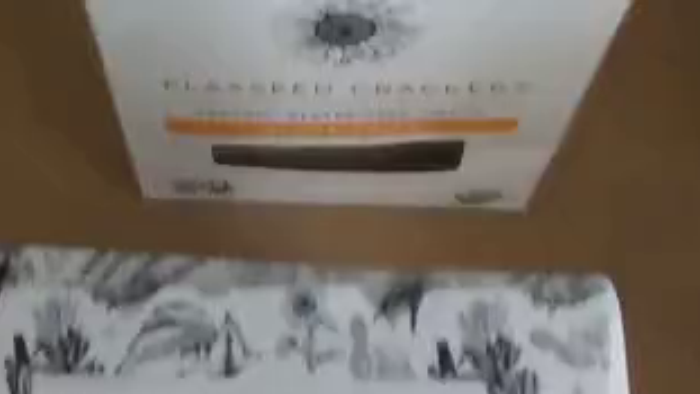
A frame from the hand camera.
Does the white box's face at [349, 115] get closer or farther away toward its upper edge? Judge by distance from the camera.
closer
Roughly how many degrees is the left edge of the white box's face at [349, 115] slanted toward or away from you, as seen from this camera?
0 degrees
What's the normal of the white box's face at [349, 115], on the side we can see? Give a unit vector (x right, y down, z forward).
(0.00, 0.94, -0.34)
